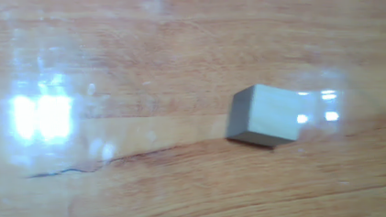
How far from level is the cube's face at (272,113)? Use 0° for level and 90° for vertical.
3°

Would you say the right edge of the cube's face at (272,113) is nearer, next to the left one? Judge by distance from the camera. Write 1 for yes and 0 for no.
0

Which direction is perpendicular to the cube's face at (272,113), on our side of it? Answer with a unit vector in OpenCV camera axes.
(0.30, -0.13, -0.94)

